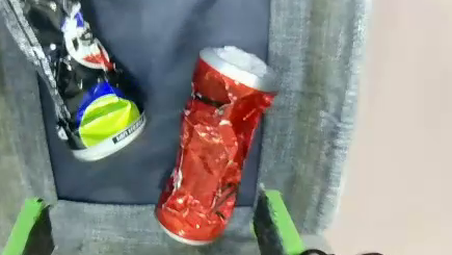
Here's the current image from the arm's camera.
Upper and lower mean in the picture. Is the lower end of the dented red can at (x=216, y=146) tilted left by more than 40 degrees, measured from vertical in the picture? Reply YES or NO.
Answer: NO
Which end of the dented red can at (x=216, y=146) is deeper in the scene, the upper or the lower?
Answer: lower
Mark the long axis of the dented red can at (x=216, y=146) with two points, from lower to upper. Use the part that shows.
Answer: (x=187, y=243) and (x=241, y=48)
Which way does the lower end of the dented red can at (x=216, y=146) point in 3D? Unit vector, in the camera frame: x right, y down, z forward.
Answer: [-0.24, 0.85, 0.46]
